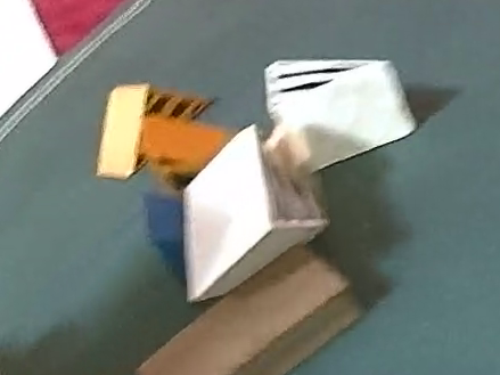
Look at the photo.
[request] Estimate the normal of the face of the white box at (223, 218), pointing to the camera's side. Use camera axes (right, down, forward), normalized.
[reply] x=-0.67, y=-0.52, z=-0.54
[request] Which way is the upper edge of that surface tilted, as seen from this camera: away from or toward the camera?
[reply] away
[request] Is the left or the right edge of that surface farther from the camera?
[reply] left
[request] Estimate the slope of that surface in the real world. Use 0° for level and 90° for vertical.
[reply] 20°
